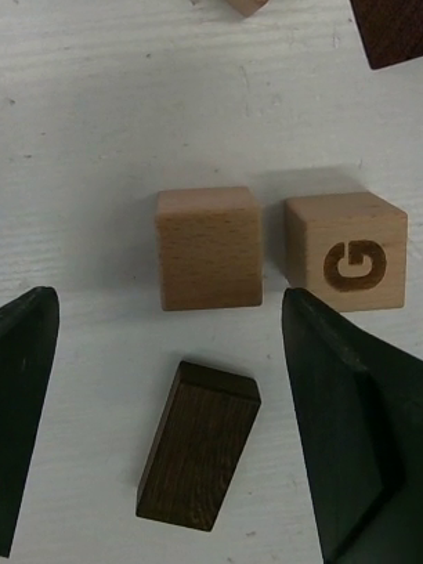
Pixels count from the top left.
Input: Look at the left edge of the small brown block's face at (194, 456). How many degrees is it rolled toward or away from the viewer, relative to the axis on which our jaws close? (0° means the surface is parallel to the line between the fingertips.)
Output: 1 degree toward.
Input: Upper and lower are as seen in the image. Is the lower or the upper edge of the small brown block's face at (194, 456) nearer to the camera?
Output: Upper.
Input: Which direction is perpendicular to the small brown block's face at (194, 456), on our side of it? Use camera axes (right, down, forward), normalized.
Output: [0.07, 0.35, -0.94]
